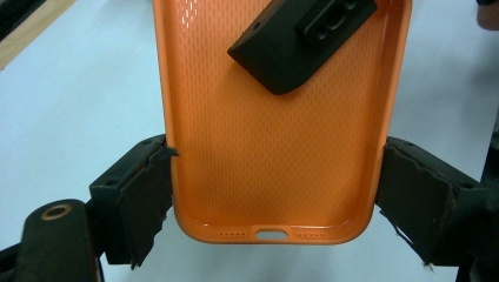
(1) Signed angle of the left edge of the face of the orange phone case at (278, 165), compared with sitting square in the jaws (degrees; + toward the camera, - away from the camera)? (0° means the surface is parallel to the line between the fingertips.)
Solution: -1
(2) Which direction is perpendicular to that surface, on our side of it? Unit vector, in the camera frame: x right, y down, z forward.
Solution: [-0.01, 0.07, -1.00]
